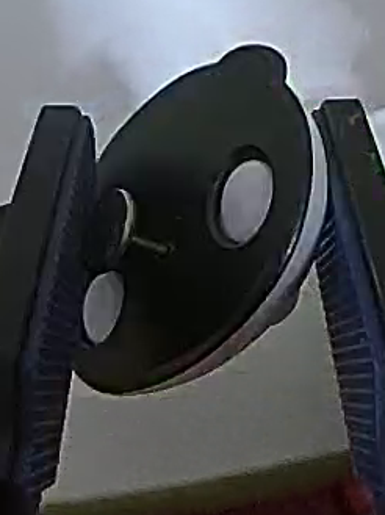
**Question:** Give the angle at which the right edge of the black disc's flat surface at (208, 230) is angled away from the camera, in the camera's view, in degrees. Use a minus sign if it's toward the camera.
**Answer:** -39

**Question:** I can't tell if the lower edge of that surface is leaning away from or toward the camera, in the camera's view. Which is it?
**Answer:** Toward

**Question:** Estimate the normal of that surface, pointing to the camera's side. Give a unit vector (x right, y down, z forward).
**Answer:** (-0.61, -0.26, -0.74)

